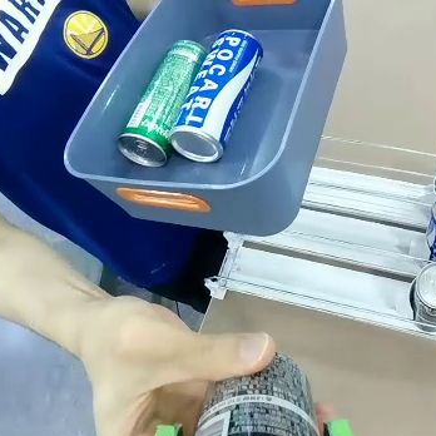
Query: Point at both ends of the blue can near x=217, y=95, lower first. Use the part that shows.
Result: x=193, y=160 and x=244, y=31
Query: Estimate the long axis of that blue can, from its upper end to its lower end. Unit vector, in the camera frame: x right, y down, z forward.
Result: (-0.29, 0.91, -0.28)
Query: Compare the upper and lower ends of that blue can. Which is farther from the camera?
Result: the upper end
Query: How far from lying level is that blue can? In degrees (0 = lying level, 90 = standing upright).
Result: 4°
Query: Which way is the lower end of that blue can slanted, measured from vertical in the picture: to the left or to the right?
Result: to the left
